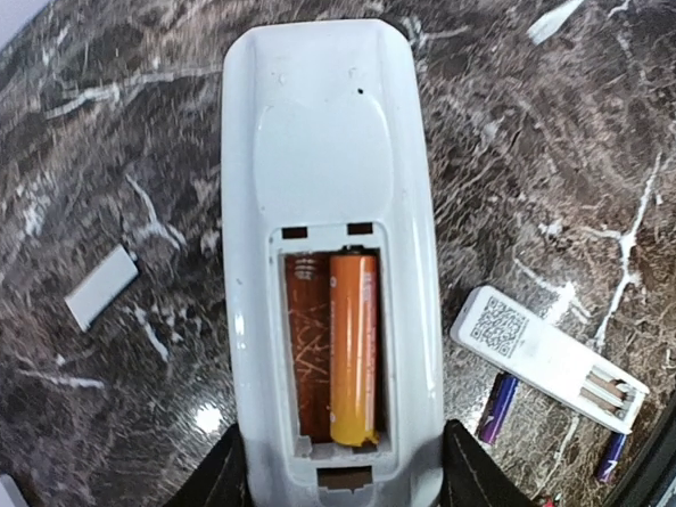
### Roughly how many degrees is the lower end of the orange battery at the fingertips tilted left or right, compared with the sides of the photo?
2° left

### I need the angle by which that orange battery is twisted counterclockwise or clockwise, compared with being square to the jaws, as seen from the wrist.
3° clockwise

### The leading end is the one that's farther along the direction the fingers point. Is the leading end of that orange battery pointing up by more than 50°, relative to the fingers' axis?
Yes

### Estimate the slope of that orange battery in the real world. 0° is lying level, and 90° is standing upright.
8°

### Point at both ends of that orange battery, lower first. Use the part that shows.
(349,445) and (355,254)

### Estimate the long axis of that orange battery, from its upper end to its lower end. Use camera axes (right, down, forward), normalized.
x=-0.03, y=1.00, z=-0.04

